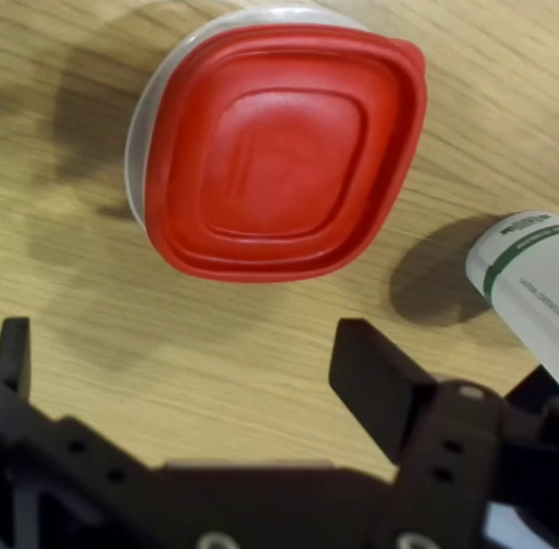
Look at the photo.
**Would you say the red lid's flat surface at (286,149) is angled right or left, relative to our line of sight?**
Right.

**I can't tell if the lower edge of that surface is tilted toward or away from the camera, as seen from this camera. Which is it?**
Away from the camera.

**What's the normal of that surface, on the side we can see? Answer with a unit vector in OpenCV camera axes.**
[0.37, 0.55, -0.75]

